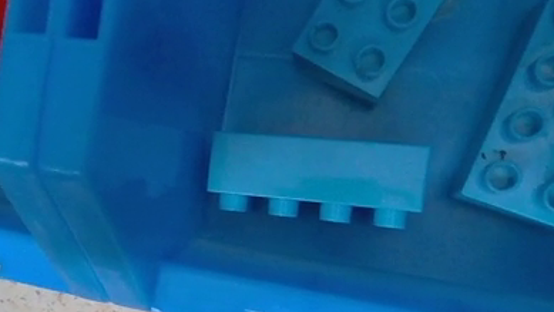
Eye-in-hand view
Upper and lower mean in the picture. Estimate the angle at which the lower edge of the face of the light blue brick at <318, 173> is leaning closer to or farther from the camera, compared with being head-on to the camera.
Closer by 5°
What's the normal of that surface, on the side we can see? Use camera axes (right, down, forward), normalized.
x=-0.07, y=-0.11, z=-0.99
